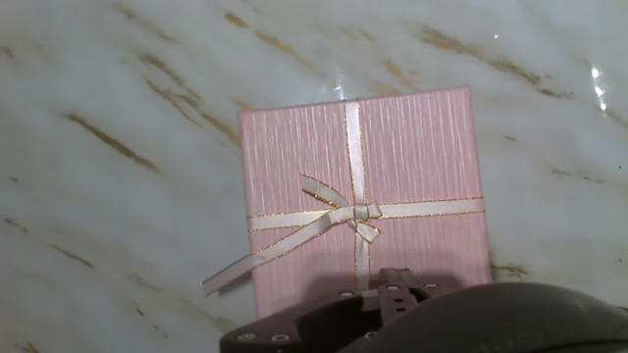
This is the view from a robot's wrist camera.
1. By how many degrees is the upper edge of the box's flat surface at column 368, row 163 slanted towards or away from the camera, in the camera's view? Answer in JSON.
{"direction": "away", "degrees": 4}
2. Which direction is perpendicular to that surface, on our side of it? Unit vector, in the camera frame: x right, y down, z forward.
x=-0.01, y=-0.04, z=-1.00
